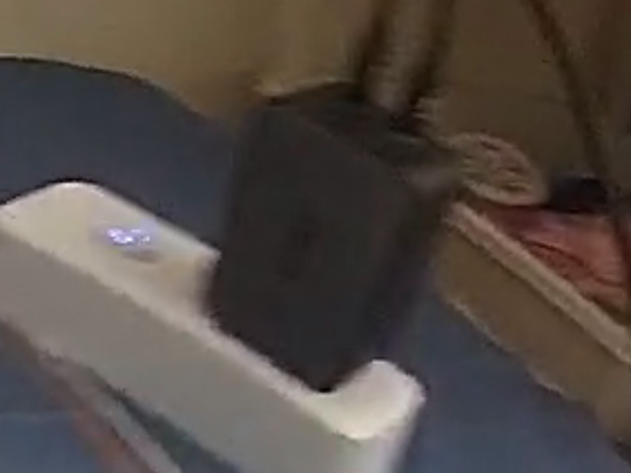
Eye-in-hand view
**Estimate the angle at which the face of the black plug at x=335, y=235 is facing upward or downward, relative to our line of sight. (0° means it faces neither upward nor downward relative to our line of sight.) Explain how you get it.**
Normal (right, down, forward): [-0.34, 0.25, -0.91]
Result: Down by 15 degrees.

